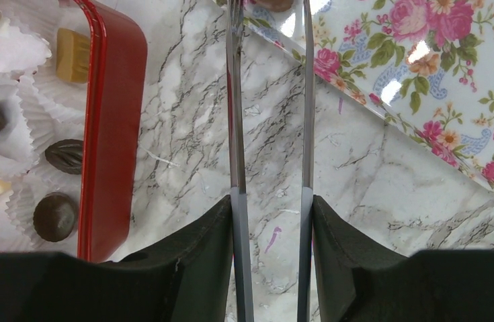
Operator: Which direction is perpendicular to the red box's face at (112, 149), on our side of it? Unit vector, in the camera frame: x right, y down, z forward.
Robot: [0.98, 0.21, -0.05]
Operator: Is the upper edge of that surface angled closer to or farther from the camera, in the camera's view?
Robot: closer to the camera
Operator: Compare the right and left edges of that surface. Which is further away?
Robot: the right edge
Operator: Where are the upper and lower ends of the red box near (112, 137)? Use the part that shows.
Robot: (124, 10) and (102, 261)
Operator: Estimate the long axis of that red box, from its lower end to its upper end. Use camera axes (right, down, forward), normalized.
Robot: [0.19, -0.95, -0.25]
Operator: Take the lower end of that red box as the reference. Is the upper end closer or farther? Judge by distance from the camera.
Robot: closer
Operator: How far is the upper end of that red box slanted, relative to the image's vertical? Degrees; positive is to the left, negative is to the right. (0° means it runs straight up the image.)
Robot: -5
